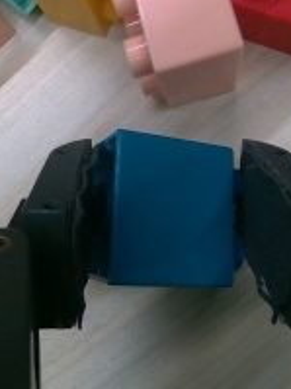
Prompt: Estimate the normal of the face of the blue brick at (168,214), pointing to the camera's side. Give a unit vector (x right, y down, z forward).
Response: [0.24, -0.04, -0.97]

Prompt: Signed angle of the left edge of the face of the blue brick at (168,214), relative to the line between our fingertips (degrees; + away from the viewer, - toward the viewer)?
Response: -12

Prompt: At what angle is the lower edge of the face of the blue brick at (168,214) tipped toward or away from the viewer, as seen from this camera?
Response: 0°

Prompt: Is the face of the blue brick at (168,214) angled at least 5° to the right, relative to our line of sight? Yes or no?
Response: yes

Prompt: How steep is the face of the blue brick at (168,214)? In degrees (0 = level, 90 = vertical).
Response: 23°

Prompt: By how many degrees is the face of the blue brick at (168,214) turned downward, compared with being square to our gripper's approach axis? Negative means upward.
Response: -25

